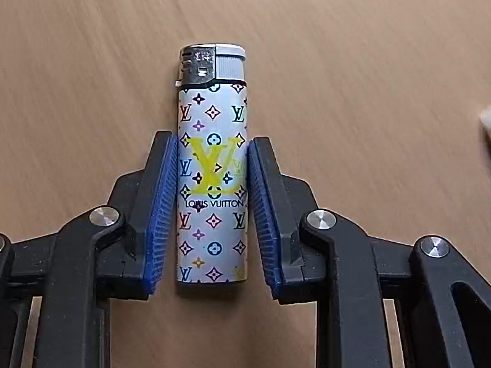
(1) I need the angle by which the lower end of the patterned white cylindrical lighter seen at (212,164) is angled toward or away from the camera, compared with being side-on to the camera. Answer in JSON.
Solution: {"direction": "toward", "degrees": 6}
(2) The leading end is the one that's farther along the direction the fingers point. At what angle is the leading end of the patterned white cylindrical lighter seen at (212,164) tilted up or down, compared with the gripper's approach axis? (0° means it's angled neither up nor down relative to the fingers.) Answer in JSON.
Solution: {"direction": "up", "degrees": 51}
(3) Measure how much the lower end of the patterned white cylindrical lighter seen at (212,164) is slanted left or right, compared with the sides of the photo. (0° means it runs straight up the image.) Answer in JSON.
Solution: {"direction": "none", "degrees": 0}
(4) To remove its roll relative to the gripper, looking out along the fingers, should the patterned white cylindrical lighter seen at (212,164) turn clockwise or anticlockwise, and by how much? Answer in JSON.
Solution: {"turn": "none", "degrees": 0}
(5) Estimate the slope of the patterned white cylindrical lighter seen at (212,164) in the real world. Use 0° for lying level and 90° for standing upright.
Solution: 1 degree.
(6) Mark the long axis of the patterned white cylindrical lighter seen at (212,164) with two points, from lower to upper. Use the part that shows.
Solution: (212,283) and (213,43)
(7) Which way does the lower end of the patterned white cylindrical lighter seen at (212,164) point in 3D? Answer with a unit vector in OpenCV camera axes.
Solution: x=0.01, y=1.00, z=-0.04
